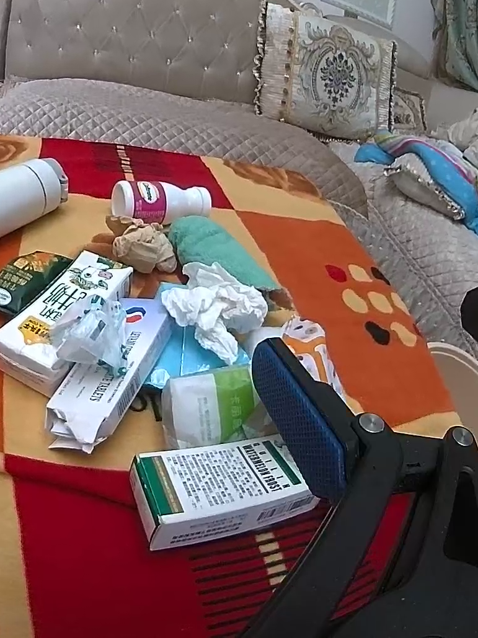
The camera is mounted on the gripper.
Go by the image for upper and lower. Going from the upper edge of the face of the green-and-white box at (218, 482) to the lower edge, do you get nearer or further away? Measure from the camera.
nearer
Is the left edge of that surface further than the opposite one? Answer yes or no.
no
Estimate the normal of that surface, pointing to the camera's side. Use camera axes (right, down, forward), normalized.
[0.23, -0.90, -0.37]
